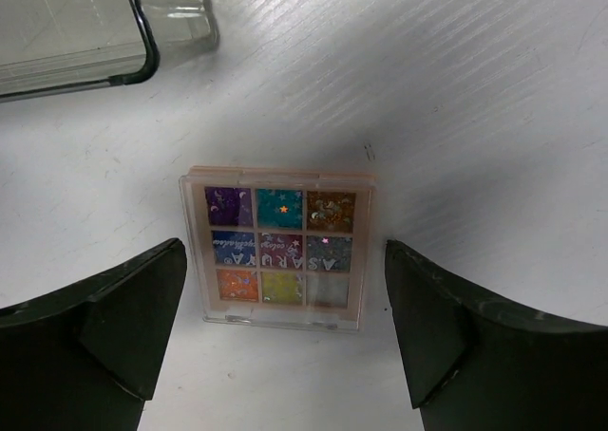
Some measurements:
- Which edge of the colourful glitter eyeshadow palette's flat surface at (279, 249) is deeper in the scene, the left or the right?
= Left
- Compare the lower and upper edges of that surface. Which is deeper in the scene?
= Lower
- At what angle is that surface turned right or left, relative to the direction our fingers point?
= 5 deg left
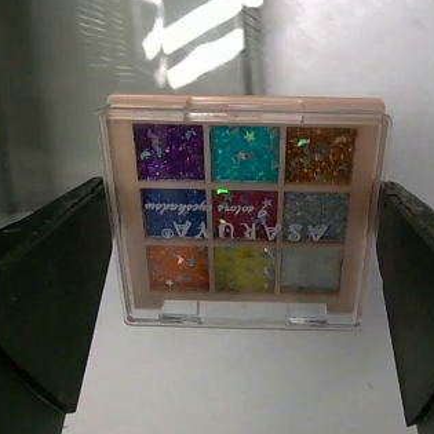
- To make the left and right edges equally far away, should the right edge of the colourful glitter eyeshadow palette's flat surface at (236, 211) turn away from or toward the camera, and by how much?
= Turn it 3 deg away from the camera
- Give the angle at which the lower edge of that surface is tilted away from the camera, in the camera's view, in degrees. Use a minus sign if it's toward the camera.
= 33
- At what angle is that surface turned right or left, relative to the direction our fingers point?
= 1 deg right
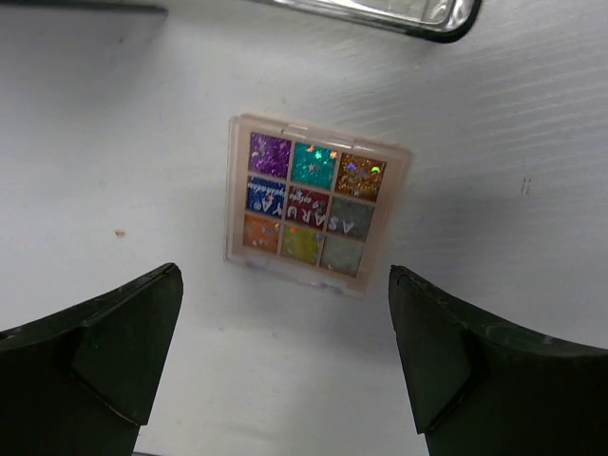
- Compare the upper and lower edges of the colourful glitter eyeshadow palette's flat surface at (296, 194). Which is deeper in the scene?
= Lower
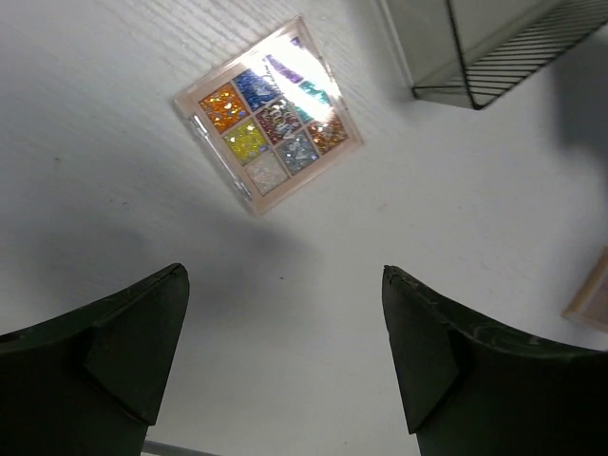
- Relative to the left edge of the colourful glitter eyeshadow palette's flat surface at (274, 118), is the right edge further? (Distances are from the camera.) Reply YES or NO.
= YES
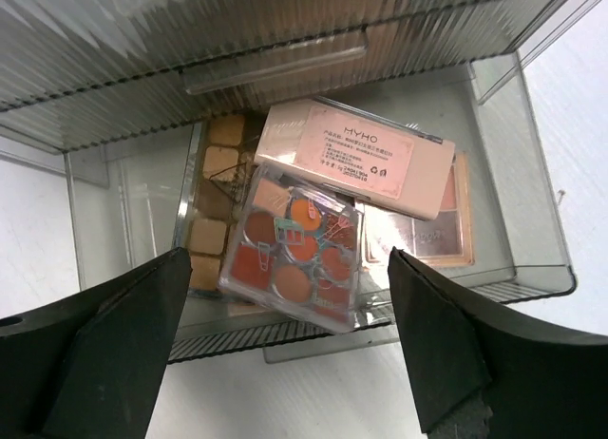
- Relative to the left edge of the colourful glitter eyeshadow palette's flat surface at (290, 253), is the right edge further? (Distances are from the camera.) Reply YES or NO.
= YES
